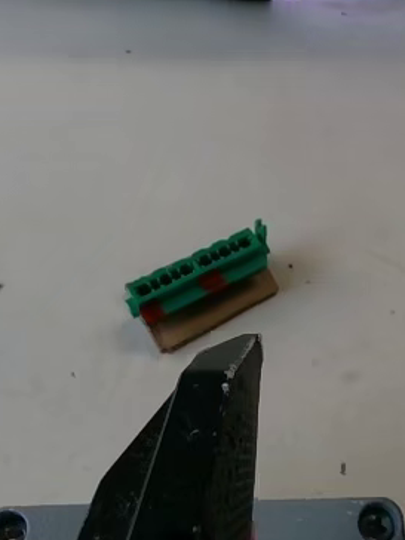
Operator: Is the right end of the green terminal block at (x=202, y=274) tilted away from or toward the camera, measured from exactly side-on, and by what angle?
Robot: 12° away
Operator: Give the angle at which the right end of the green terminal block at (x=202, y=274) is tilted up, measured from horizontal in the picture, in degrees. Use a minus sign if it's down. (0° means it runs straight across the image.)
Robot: 25
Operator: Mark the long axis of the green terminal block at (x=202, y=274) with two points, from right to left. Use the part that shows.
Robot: (x=272, y=240) and (x=129, y=308)
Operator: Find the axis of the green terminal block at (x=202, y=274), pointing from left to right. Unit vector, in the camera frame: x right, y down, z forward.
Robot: x=0.88, y=-0.42, z=0.20
